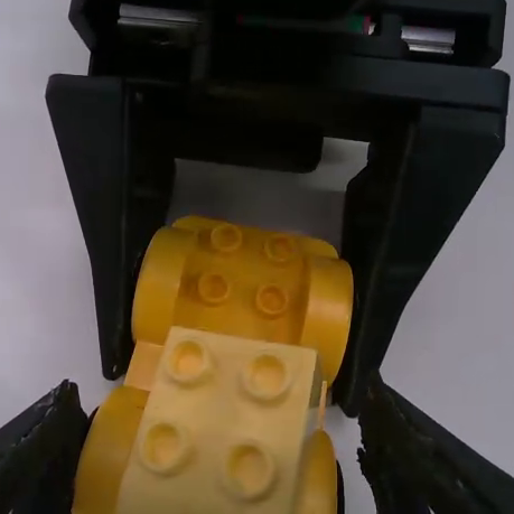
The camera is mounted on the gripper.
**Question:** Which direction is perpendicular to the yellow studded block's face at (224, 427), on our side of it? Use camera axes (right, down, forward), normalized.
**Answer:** x=-0.02, y=-0.50, z=-0.86

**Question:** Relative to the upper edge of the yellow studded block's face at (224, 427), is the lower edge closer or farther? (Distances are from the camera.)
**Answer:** Closer

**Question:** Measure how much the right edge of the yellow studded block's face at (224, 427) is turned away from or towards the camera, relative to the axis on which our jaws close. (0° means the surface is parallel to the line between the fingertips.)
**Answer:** Towards the camera by 5 degrees

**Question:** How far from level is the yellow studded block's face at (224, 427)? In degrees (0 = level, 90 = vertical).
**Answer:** 8 degrees

